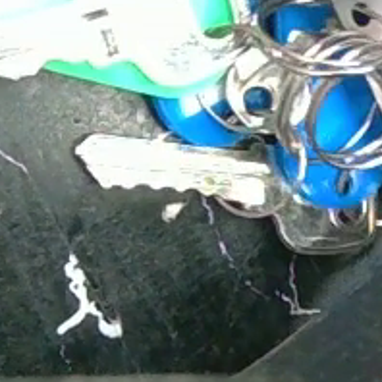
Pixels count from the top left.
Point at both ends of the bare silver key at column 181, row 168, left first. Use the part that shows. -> column 74, row 157 and column 282, row 179
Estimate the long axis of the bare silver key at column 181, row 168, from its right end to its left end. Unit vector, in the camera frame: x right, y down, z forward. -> (-0.95, -0.10, -0.30)
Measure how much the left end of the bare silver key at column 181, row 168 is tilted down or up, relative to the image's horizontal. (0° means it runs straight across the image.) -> Up by 6 degrees.
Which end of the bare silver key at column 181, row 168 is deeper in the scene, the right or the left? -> Right.
